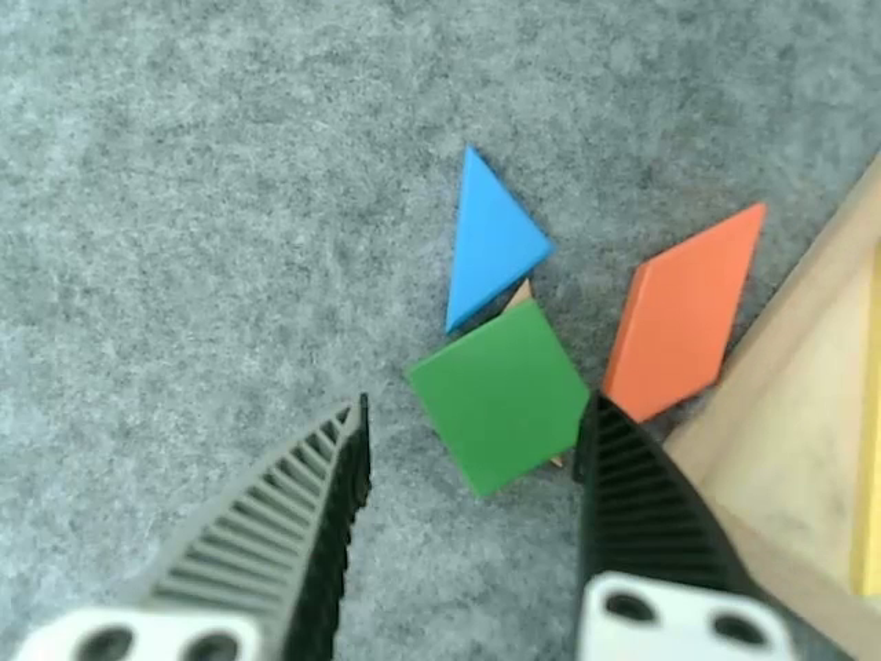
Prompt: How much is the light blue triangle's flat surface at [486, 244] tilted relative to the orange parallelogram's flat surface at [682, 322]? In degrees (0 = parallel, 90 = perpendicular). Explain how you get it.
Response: Normal (right, down, forward): [0.02, -0.03, -1.00]
Other normal: [0.02, 0.01, -1.00]
Result: 2 degrees

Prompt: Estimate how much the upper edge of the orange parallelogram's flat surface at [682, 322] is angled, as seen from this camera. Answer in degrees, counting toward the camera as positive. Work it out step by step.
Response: Normal (right, down, forward): [0.02, 0.01, -1.00]
Result: 0

